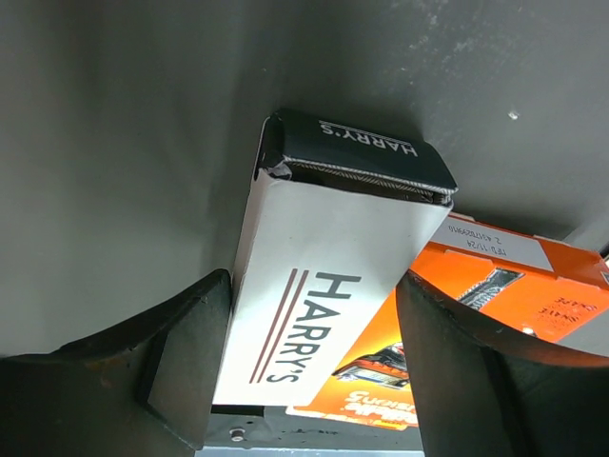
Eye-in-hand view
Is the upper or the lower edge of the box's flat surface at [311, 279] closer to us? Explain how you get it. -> Normal (right, down, forward): (0.08, 0.71, -0.70)
Result: the upper edge
